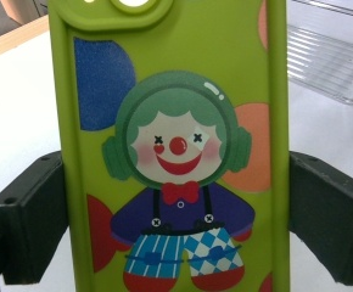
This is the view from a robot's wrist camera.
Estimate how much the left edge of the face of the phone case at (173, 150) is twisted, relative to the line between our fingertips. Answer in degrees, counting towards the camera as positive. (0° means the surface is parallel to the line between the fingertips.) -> 1
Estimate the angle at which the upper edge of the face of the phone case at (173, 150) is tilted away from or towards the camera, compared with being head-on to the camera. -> Towards the camera by 8 deg.
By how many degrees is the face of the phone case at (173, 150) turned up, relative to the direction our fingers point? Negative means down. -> 11
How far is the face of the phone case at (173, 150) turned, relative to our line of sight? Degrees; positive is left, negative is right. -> -5
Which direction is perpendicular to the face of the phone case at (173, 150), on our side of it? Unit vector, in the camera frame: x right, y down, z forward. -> [0.11, 0.12, -0.99]
